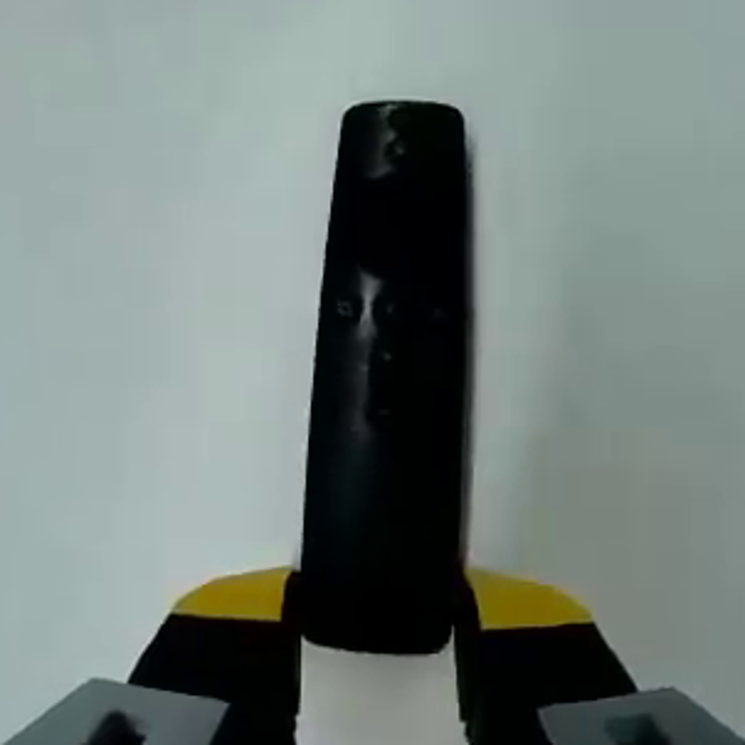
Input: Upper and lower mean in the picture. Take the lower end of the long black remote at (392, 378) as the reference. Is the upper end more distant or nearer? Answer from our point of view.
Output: More distant.
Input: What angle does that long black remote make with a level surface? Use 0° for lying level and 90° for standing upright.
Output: 3 degrees.
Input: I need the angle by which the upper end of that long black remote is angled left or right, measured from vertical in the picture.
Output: 4 degrees right.
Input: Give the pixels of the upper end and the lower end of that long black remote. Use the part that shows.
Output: (408, 102) and (375, 652)
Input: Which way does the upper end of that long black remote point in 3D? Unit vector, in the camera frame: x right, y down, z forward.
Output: [0.07, -0.99, 0.12]
